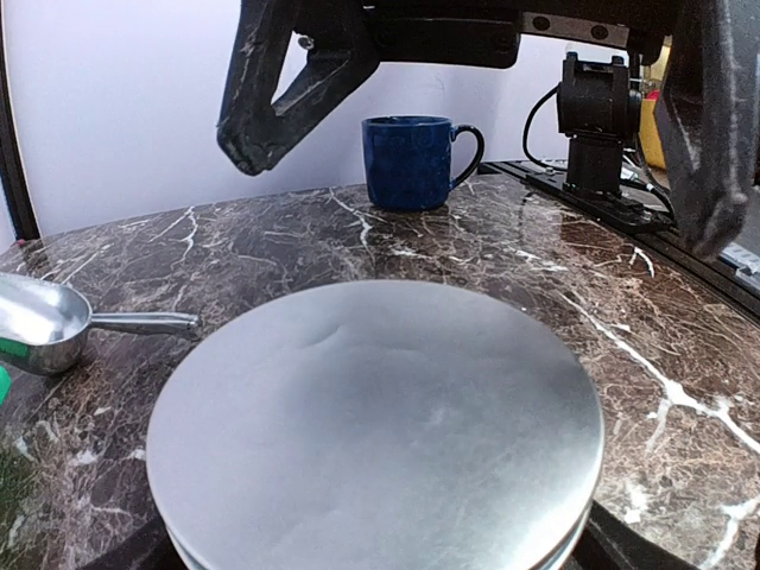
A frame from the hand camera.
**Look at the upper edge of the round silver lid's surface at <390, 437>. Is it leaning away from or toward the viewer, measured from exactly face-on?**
away

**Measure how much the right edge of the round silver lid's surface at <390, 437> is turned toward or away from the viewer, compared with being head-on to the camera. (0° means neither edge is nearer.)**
0 degrees

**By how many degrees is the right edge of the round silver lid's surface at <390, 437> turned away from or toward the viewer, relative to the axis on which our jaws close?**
1 degree toward

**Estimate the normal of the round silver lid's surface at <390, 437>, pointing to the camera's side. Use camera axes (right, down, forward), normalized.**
x=-0.03, y=-0.82, z=-0.57

